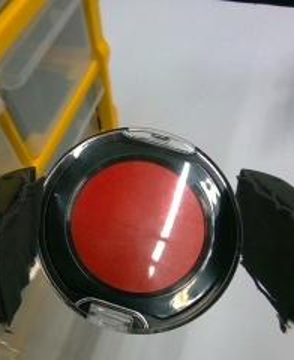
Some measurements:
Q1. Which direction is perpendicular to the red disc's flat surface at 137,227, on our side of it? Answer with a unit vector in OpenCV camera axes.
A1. x=0.14, y=-0.39, z=-0.91

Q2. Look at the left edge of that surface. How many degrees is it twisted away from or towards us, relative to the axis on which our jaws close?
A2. 2 degrees towards us

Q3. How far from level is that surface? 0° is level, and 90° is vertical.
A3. 12 degrees

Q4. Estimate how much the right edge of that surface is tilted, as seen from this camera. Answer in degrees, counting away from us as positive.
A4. 7

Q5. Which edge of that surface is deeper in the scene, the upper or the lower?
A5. The upper edge

